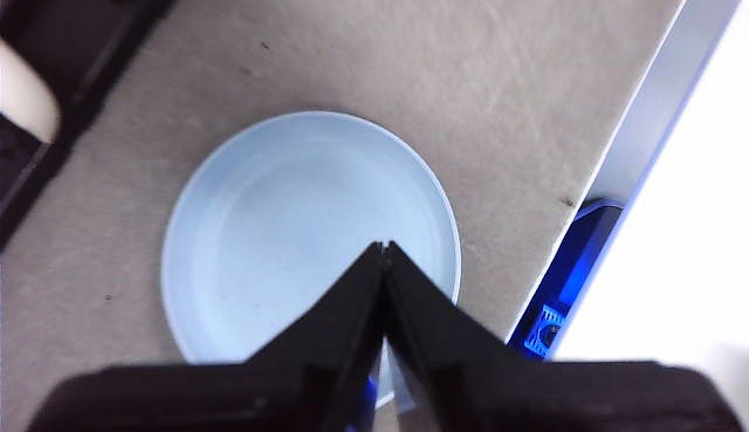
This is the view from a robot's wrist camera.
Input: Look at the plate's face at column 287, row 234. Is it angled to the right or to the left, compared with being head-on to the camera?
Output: left
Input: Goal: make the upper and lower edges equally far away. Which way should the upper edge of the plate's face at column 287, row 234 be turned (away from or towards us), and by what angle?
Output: turn it 1 degree towards us
